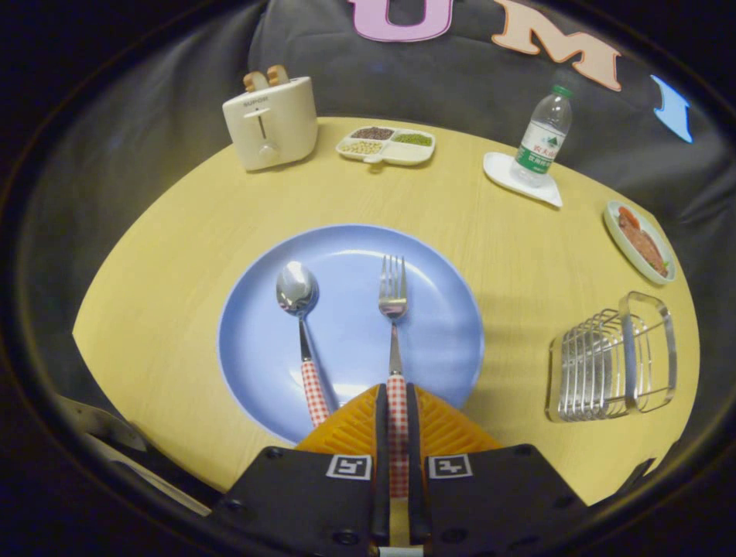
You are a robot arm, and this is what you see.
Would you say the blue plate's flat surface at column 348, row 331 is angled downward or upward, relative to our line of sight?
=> upward
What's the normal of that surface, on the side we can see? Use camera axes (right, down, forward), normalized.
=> (-0.04, -0.50, -0.86)
